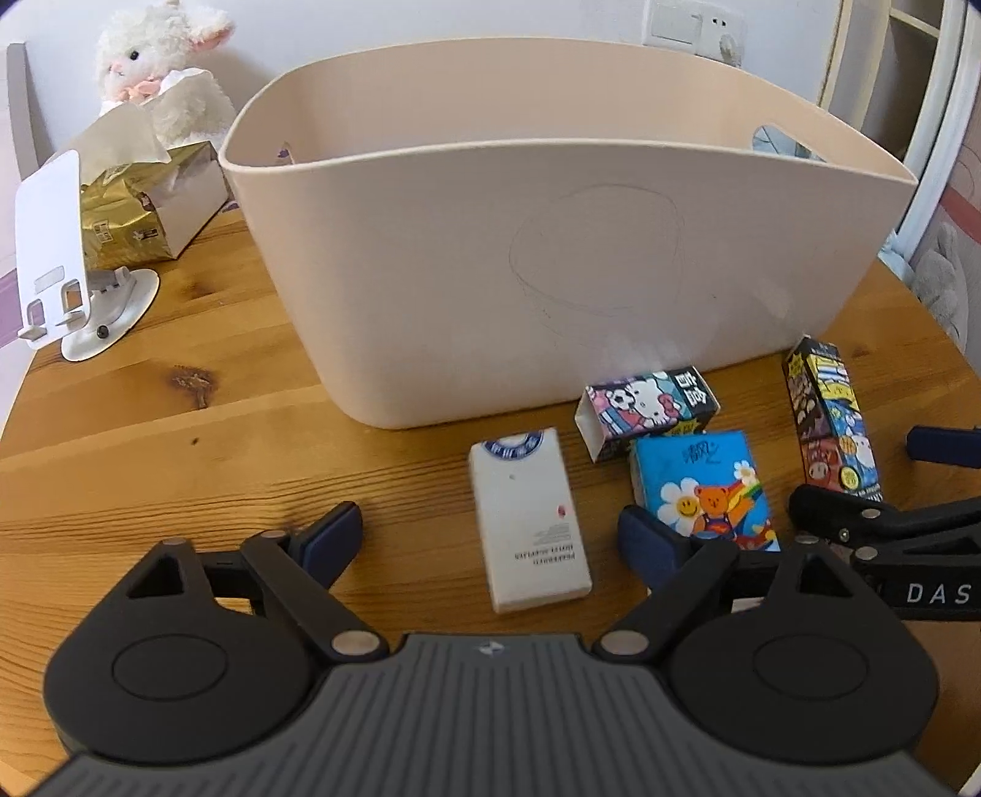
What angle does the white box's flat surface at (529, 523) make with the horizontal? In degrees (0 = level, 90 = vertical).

2 deg

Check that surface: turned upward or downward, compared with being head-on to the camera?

upward

